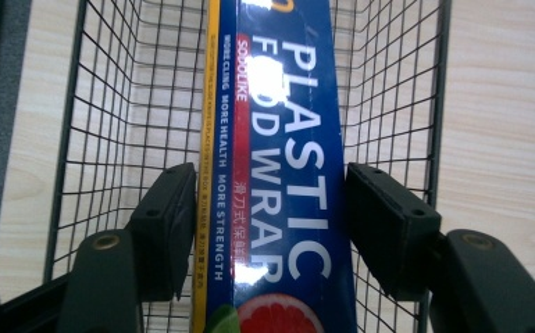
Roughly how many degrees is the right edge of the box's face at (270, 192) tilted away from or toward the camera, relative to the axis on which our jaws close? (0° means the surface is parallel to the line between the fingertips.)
Away from the camera by 14°
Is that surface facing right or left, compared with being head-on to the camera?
Right
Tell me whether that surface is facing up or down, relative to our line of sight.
Up
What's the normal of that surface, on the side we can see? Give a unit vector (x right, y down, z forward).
[0.33, -0.26, -0.91]
